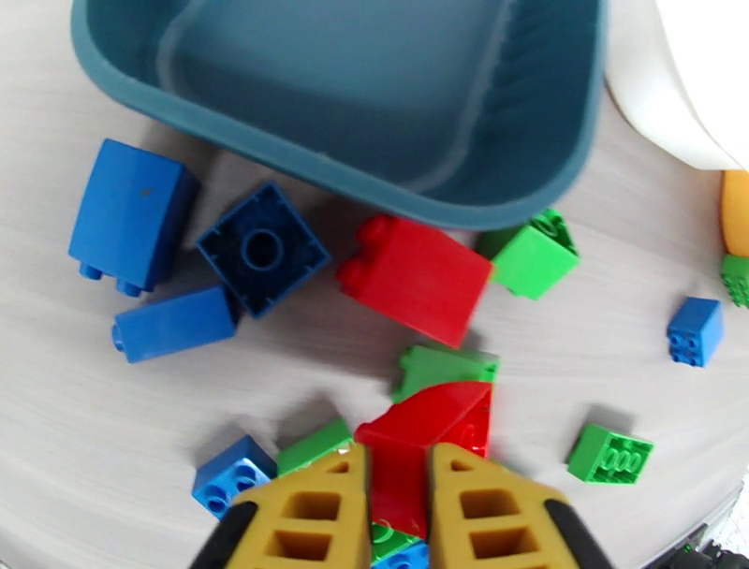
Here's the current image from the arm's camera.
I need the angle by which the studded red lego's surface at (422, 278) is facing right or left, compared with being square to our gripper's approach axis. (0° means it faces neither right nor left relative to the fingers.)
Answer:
18° right
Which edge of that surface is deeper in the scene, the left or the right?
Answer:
right
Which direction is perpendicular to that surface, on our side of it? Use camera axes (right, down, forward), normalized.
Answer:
[0.27, 0.09, -0.96]
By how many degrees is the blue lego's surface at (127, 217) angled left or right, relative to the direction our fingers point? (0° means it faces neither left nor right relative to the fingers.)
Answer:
20° right
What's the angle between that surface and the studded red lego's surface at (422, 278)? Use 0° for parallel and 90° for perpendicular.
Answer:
3°
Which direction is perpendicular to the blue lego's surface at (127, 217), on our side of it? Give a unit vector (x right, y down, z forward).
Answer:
[0.30, 0.04, -0.95]
